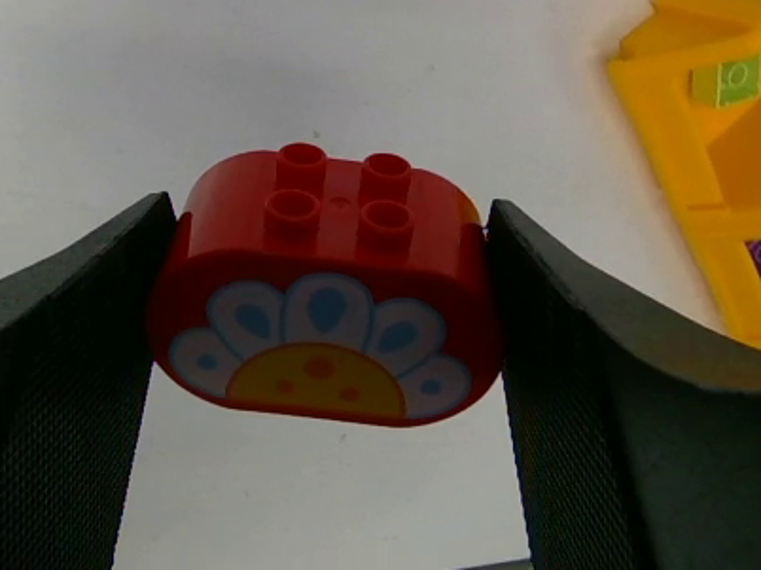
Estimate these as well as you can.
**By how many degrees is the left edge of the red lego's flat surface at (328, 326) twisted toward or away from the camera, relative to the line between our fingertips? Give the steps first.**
Normal (right, down, forward): x=-0.01, y=0.69, z=-0.72
Line between the fingertips: x=1.00, y=0.01, z=0.02
Result: 1° away

